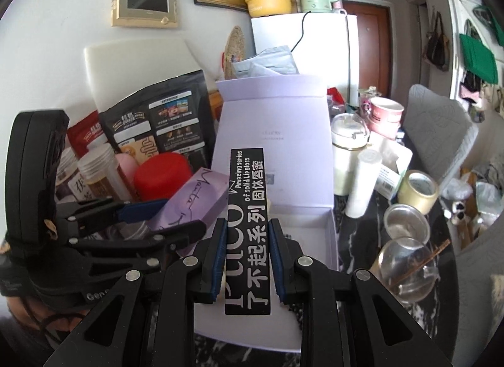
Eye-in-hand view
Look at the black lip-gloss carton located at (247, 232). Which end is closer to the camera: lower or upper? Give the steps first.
Ends: upper (246, 148); lower (248, 315)
Axis, lower to upper (right, down, forward): (-0.02, -0.83, 0.56)
Result: lower
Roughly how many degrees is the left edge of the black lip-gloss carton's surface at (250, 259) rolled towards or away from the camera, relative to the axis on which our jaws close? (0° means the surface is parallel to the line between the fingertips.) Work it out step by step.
Normal (right, down, forward): (-0.04, -0.56, -0.83)
Line between the fingertips: (1.00, 0.00, 0.02)
Result: 4° away
